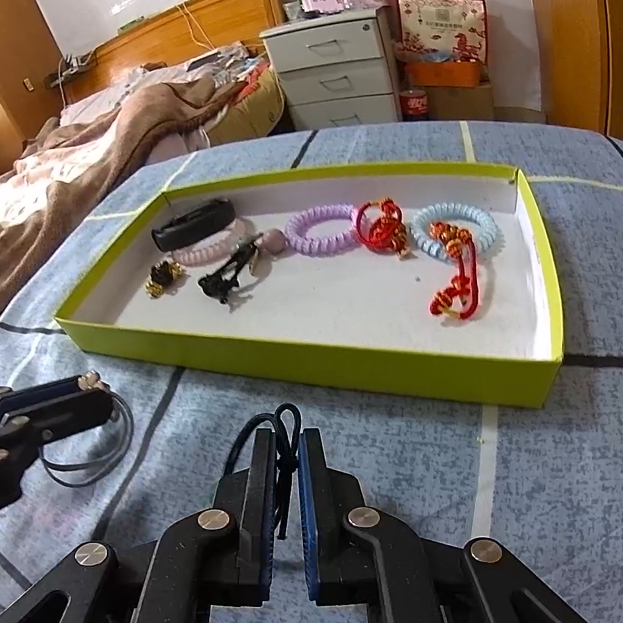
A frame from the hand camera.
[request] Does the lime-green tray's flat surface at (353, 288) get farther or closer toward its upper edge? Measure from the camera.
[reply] Farther
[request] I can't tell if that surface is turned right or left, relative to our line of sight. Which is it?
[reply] Left
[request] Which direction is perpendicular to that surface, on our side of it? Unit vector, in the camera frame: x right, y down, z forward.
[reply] [-0.24, -0.66, -0.71]
